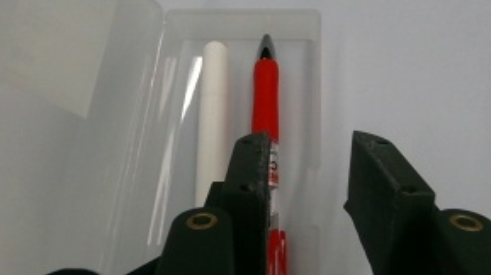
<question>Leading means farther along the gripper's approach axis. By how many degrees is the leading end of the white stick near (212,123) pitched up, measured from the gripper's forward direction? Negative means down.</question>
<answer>54</answer>
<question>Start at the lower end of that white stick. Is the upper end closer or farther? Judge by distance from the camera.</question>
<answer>farther</answer>
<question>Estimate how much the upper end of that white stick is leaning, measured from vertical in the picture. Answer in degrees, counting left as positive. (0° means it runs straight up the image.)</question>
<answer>-2</answer>
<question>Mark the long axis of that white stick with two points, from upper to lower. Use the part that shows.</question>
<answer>(215,41) and (209,204)</answer>
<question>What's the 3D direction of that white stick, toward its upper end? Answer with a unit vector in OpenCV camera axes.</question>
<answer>x=0.01, y=-0.95, z=0.31</answer>
